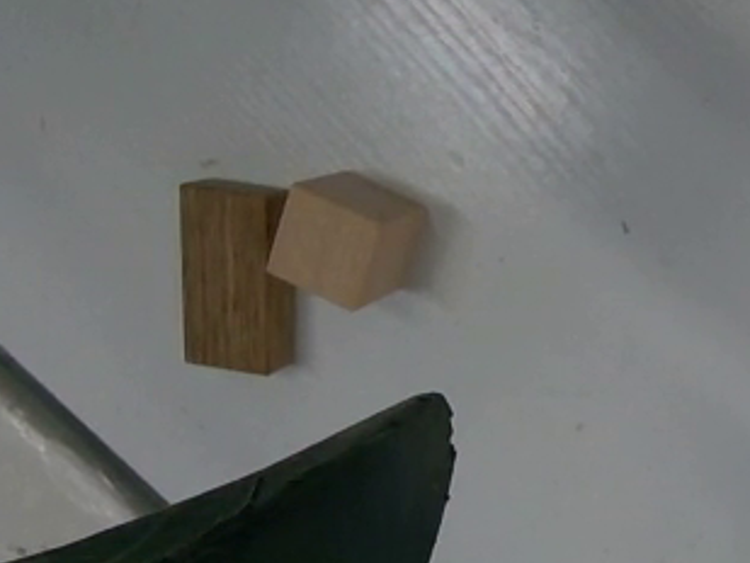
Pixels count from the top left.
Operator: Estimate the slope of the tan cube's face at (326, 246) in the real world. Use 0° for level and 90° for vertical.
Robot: 2 deg
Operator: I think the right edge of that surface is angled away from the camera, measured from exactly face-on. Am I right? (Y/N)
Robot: N
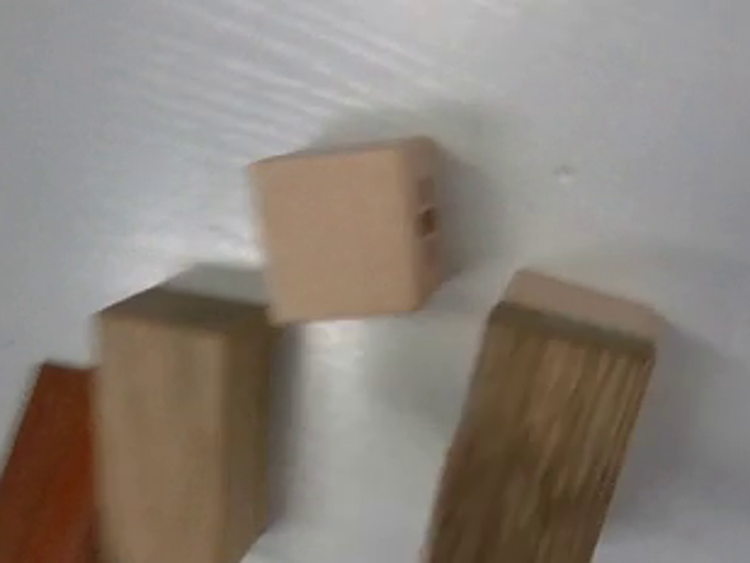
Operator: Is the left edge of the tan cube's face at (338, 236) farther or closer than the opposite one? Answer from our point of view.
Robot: Farther
